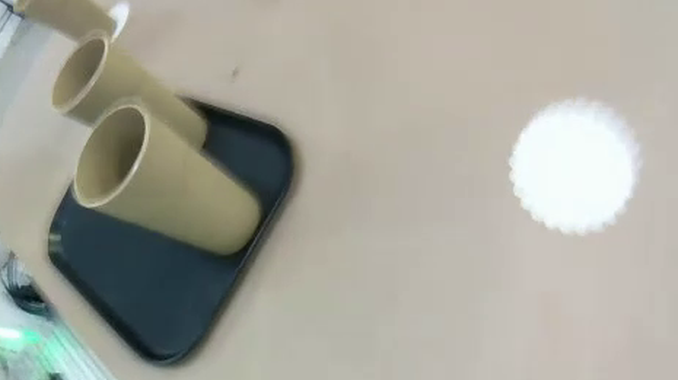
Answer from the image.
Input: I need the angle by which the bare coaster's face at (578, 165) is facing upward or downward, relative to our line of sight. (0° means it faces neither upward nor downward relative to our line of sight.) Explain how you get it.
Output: Normal (right, down, forward): (-0.44, -0.38, -0.81)
Result: 26° up
